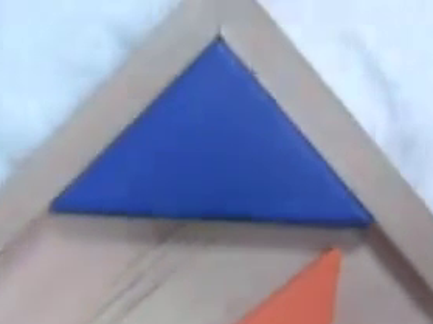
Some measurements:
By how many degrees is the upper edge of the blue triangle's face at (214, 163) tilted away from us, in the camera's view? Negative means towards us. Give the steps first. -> Normal (right, down, forward): (-0.05, 0.00, -1.00)
Result: 0
